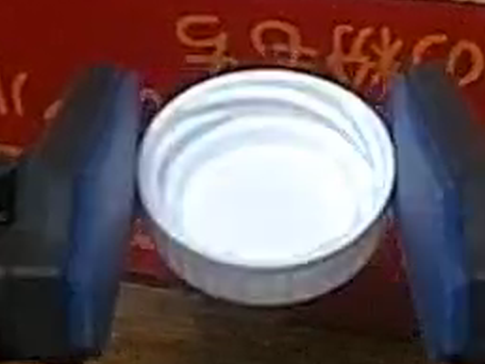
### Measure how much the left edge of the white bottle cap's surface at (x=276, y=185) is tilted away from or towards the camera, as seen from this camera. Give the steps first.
Normal (right, down, forward): x=-0.09, y=-0.45, z=-0.89
Result: 5° away.

